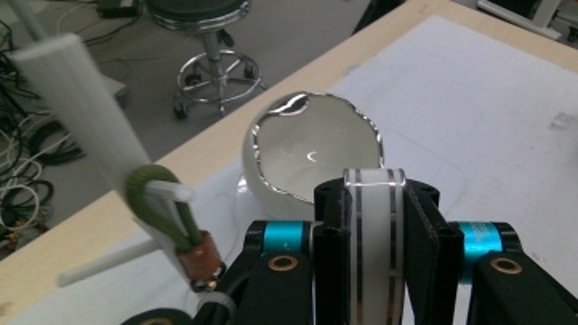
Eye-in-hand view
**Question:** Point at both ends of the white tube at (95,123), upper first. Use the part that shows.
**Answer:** (40,41) and (140,190)

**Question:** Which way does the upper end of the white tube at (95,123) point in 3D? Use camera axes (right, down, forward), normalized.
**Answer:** [-0.05, -0.65, -0.76]

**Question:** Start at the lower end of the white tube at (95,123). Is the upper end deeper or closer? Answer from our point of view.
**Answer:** Closer

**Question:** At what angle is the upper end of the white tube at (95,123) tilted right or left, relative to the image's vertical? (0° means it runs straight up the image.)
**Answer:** 34 degrees left

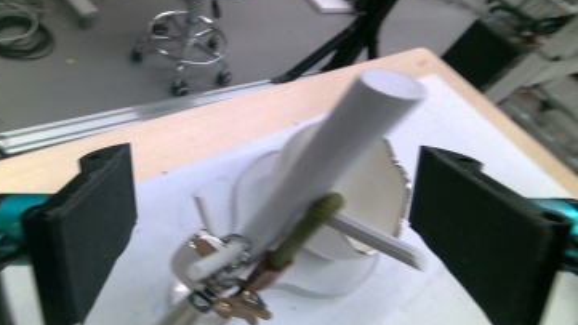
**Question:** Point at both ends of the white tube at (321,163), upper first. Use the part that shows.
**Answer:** (402,70) and (245,250)

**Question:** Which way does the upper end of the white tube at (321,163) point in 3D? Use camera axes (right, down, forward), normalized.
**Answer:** [0.42, -0.57, -0.71]

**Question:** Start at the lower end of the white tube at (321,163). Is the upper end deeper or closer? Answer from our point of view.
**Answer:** Closer

